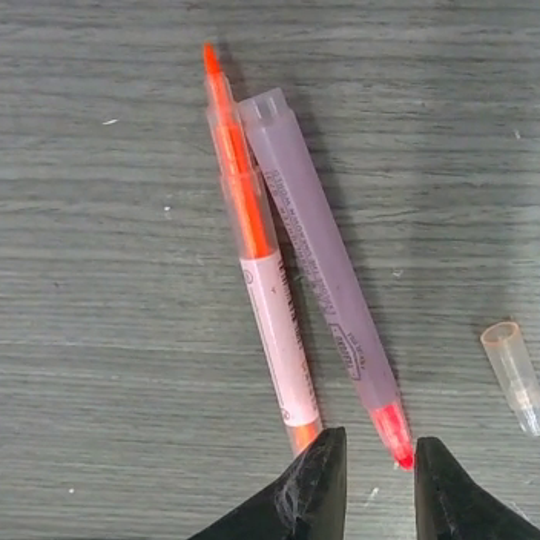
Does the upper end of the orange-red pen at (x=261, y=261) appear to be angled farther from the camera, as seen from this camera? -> no
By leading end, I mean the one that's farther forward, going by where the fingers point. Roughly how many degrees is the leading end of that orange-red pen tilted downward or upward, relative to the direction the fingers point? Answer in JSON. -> {"direction": "up", "degrees": 67}
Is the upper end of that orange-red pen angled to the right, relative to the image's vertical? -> no
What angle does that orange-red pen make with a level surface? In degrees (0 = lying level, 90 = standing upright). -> 2°
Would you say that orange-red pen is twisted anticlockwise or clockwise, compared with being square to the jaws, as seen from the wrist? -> anticlockwise
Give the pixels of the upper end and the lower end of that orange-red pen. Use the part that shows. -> (x=206, y=44) and (x=309, y=450)
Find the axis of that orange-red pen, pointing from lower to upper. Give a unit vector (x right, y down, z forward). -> [-0.22, -0.93, -0.28]
